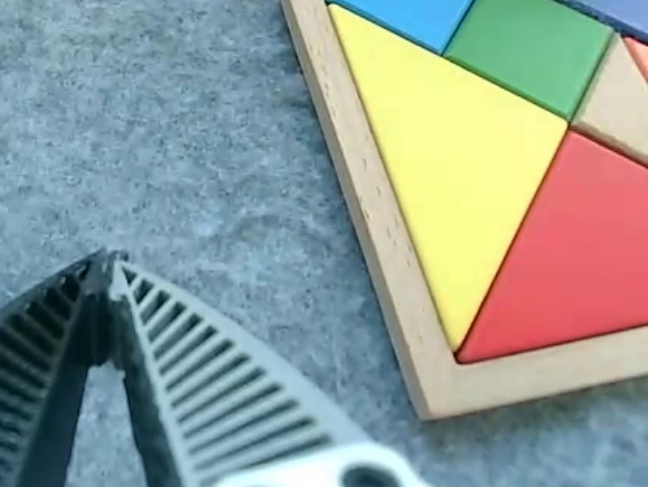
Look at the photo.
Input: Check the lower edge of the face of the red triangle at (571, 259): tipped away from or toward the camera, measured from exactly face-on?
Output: toward the camera
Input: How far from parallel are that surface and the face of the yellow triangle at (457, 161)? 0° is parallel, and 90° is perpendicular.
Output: 1 deg
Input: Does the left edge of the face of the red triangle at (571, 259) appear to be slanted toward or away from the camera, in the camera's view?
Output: toward the camera
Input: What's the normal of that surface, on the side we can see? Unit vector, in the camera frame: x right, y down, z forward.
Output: [0.23, -0.30, -0.93]
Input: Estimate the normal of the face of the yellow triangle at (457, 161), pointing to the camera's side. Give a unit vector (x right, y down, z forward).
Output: [0.20, -0.31, -0.93]
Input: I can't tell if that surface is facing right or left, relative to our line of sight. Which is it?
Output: right
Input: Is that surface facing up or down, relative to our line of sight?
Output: up
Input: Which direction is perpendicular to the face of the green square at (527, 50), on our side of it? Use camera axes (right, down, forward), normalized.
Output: [0.22, -0.33, -0.92]
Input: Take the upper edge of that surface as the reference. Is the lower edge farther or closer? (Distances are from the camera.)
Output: closer
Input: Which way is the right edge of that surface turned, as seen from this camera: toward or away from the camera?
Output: away from the camera
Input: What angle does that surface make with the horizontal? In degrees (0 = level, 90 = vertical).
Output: 1 deg
